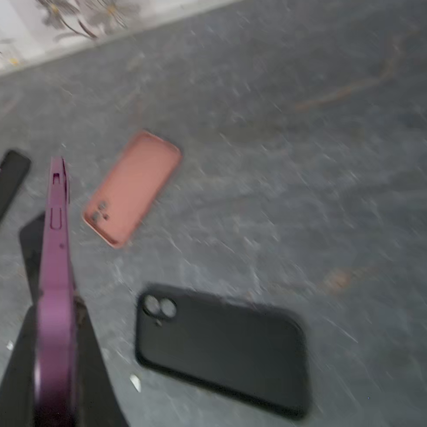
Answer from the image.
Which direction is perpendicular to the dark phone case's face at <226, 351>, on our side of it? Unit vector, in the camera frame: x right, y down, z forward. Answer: x=-0.17, y=-0.24, z=-0.95
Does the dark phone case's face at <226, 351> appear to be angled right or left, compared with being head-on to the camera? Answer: Left
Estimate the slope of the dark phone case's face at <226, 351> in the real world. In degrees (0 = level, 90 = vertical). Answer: 0 degrees
